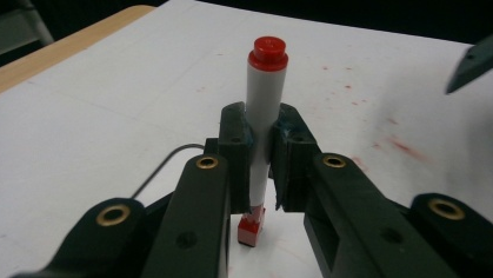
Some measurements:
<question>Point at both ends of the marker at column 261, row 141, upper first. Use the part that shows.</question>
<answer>column 268, row 36 and column 253, row 246</answer>
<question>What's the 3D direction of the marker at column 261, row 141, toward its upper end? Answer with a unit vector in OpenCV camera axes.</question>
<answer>(0.03, -0.84, -0.55)</answer>
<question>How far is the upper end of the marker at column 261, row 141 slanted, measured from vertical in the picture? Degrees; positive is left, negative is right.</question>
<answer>-4</answer>
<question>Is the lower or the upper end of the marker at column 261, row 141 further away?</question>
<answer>lower</answer>
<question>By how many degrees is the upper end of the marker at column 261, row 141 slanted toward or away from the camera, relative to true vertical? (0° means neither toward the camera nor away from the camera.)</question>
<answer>13 deg away</answer>
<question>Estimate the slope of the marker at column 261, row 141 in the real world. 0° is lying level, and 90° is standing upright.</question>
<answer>77 deg</answer>
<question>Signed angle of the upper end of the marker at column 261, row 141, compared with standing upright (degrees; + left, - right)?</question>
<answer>-1</answer>
